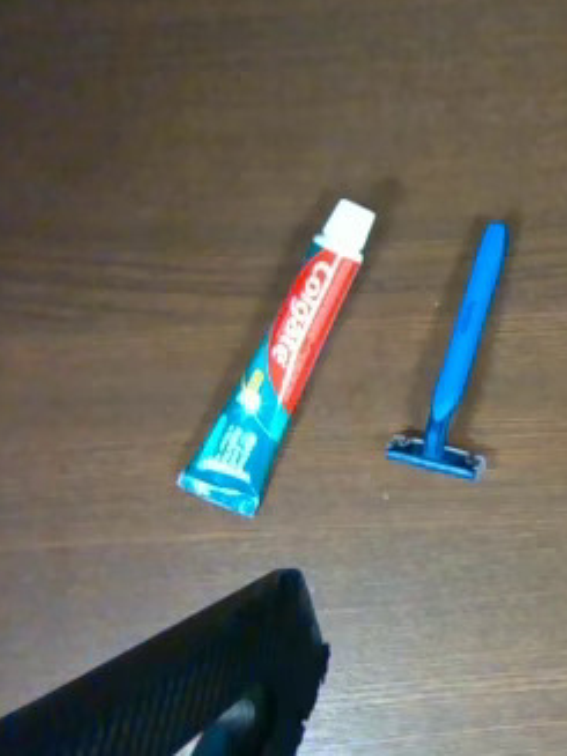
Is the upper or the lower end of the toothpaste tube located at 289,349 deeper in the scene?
Lower.
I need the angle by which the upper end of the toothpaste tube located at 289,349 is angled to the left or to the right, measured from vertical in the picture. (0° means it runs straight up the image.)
26 degrees right.
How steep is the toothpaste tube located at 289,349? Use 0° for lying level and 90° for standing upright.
3 degrees.
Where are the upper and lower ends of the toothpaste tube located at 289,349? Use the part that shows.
360,206 and 213,505
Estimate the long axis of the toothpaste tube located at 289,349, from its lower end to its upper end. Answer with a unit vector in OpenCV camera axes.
(0.39, -0.90, -0.20)
